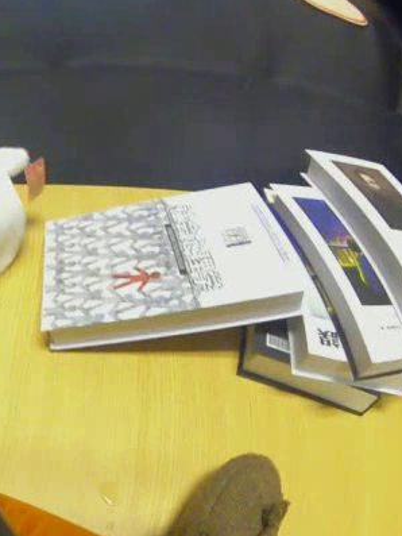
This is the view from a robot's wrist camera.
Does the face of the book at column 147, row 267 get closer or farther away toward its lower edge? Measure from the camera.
closer
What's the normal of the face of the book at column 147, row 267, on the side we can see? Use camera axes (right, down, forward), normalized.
(-0.05, -0.72, -0.69)
